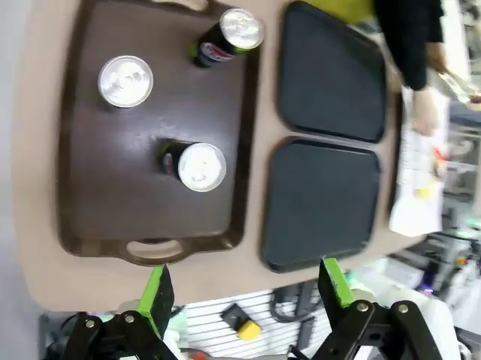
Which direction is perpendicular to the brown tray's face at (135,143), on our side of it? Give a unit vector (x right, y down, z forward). x=0.46, y=0.17, z=-0.87
